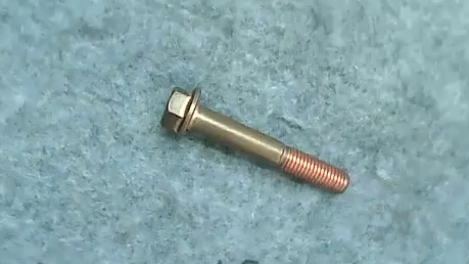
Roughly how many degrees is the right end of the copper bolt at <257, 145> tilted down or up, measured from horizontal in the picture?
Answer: Down by 24°
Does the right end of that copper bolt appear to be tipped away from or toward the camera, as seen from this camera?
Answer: Away
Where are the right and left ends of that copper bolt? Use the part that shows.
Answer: <347, 185> and <166, 104>
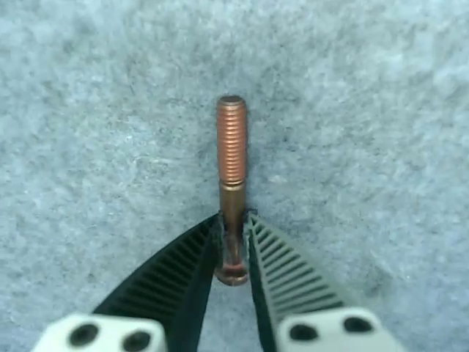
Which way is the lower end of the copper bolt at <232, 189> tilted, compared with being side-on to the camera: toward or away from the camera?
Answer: Away
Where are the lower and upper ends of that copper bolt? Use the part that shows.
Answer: <232, 284> and <232, 96>
